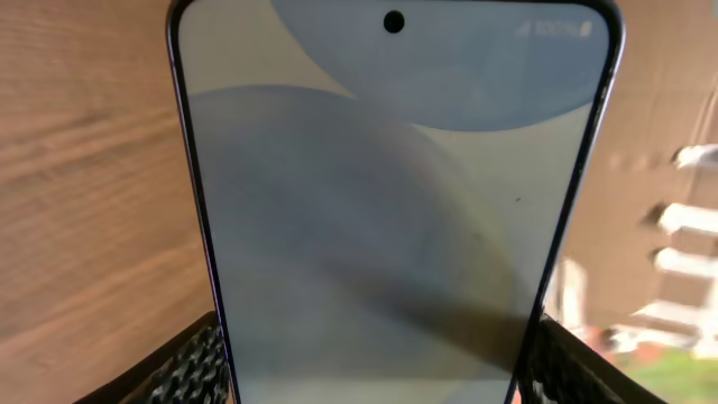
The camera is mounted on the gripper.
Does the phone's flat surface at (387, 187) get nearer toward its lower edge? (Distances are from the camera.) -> No
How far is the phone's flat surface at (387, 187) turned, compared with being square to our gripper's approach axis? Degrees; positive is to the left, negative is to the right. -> 3
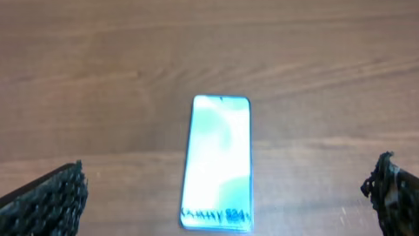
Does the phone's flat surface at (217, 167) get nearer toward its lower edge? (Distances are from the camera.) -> Yes
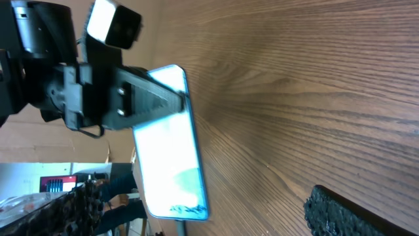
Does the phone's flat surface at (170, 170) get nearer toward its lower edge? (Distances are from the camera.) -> No
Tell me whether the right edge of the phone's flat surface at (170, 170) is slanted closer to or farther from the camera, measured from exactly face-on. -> Closer to the camera
